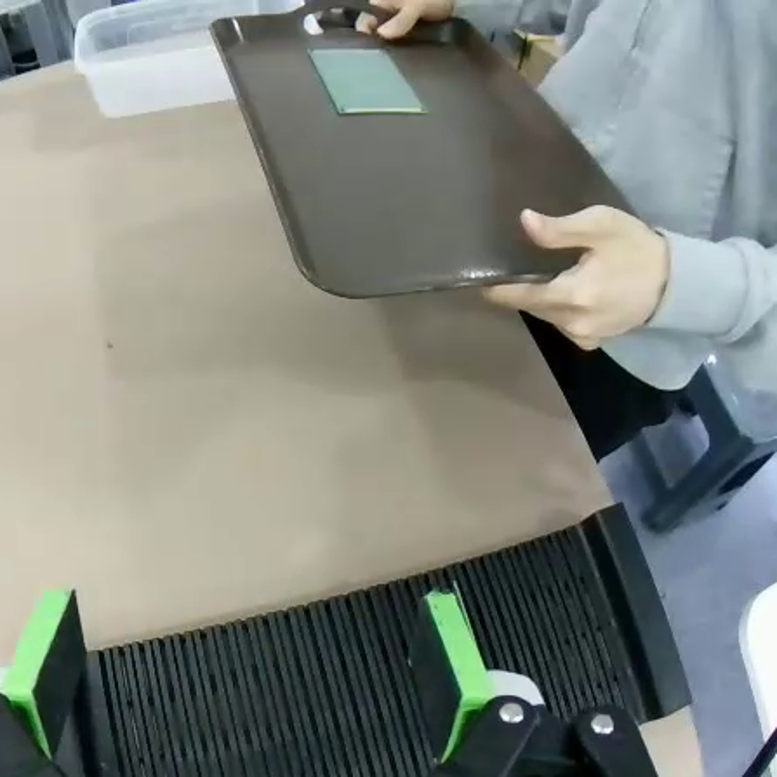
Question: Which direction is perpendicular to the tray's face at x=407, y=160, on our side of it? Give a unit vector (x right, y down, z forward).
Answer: x=0.16, y=-0.52, z=-0.84

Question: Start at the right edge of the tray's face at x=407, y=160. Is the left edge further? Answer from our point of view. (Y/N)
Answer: N

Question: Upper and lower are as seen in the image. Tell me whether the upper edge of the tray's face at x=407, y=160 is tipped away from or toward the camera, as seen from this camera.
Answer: Away.

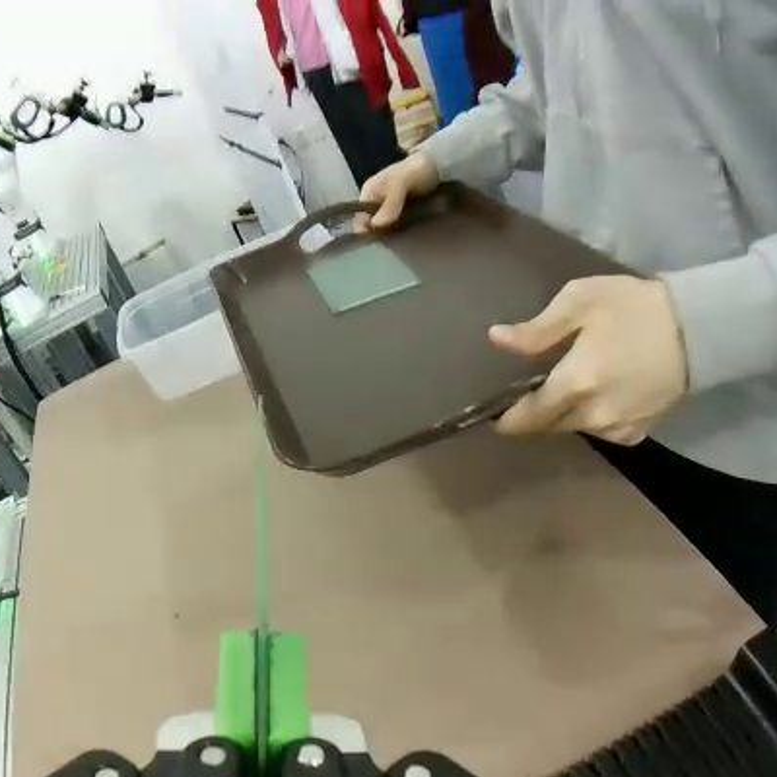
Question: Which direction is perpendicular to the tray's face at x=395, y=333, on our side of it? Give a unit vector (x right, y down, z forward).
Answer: x=-0.23, y=-0.81, z=-0.54

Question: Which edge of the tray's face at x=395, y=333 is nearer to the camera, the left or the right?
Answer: Right.

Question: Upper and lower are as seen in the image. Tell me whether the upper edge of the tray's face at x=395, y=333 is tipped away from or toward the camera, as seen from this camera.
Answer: Away.

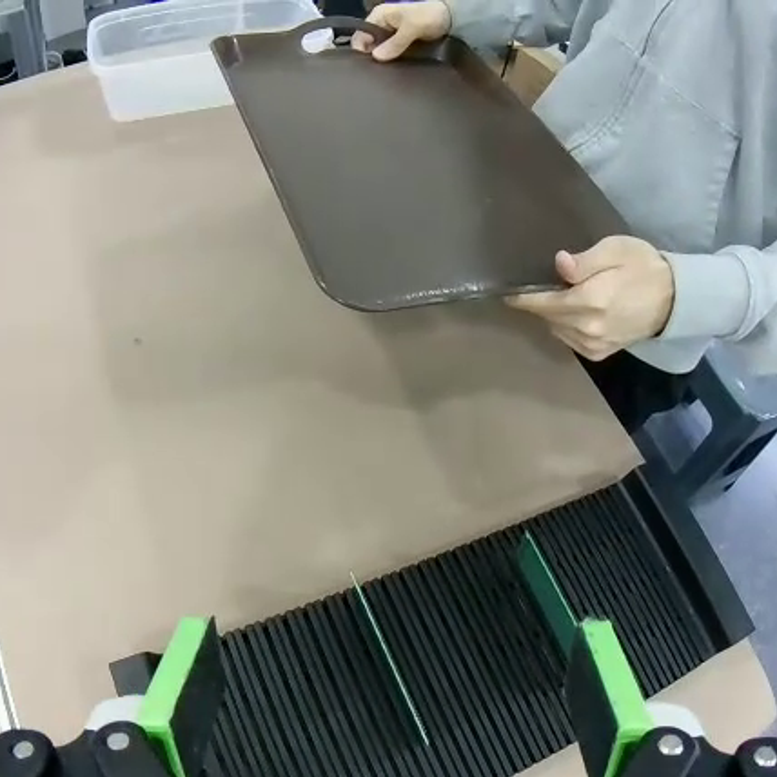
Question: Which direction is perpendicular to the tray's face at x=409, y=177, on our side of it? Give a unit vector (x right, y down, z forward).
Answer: x=0.18, y=-0.56, z=-0.81

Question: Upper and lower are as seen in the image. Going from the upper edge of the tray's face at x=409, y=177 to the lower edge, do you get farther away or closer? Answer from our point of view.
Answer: Closer.

